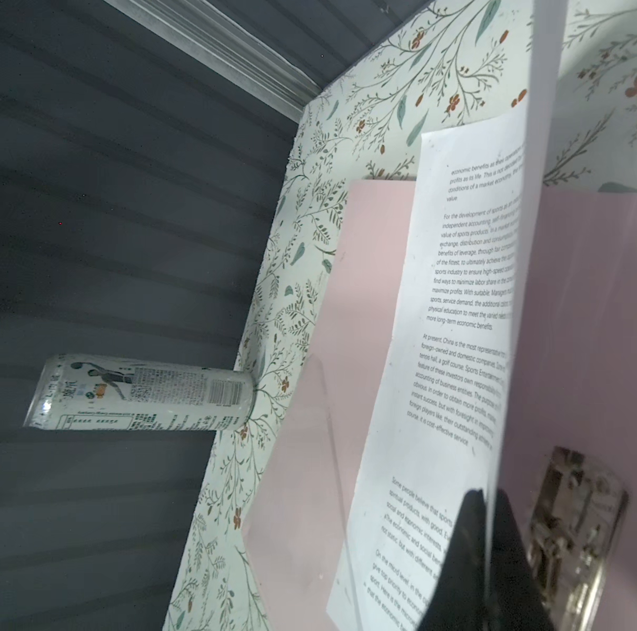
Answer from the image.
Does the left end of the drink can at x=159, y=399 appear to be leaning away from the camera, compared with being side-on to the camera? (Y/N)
N
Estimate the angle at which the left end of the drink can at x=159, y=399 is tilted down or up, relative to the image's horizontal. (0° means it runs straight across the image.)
4 deg up.
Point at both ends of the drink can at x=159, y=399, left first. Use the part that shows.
x=34, y=389 and x=253, y=406
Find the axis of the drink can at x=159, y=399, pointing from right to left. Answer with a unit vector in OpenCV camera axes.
x=-0.88, y=-0.26, z=-0.41
